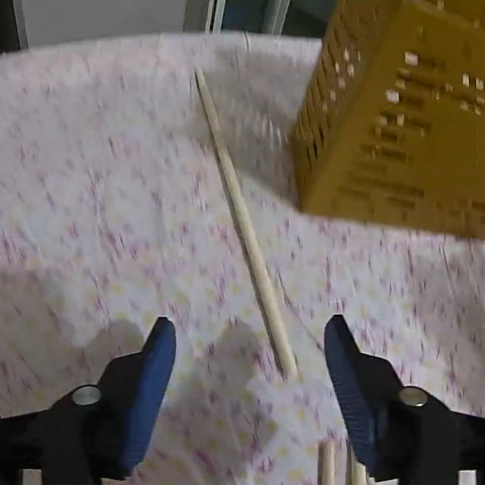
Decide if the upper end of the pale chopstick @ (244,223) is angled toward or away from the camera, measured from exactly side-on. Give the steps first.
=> Ends: upper (197,68); lower (291,377)
Axis, lower to upper (right, down, forward): (-0.25, -0.85, 0.47)
Result: Away from the camera
